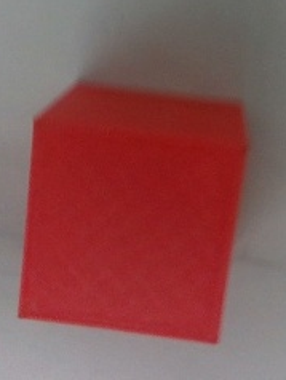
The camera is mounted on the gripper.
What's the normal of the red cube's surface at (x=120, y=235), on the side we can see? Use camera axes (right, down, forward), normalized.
(-0.07, 0.33, -0.94)
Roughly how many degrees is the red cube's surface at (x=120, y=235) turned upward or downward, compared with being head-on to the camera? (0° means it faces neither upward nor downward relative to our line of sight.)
23° down
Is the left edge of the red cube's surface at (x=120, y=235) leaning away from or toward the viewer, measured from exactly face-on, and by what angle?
6° away
